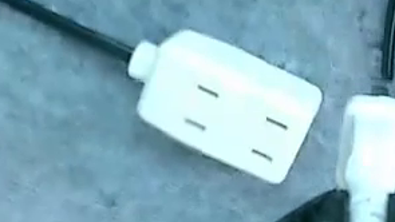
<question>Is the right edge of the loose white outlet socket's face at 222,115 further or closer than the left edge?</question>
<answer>closer</answer>
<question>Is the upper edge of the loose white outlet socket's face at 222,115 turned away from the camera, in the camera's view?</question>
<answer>no</answer>
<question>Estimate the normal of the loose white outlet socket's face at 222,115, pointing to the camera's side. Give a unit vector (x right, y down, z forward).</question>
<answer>x=-0.38, y=0.30, z=-0.87</answer>
